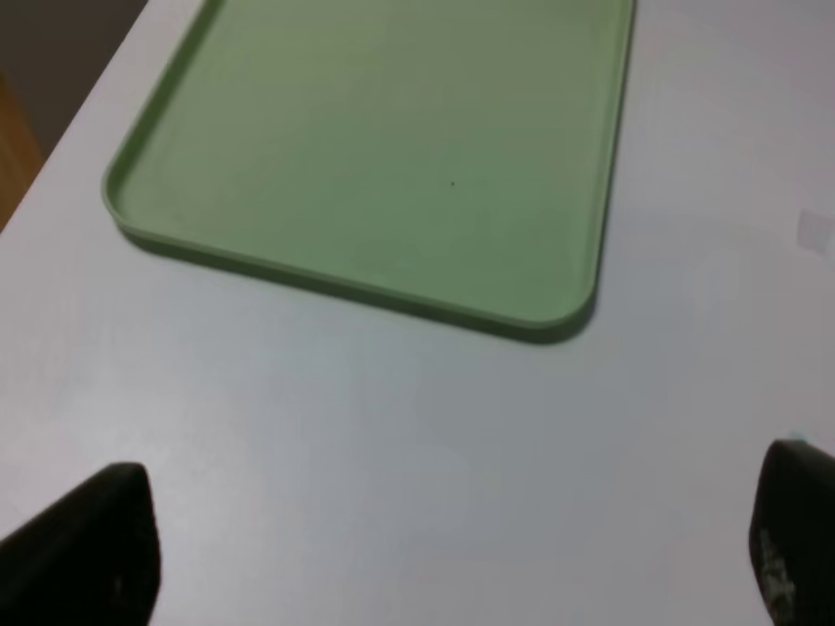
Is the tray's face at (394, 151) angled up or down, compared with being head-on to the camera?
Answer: up
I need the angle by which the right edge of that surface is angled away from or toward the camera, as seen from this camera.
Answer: 4° away from the camera
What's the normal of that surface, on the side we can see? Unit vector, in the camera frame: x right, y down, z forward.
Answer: [0.08, -0.52, -0.85]
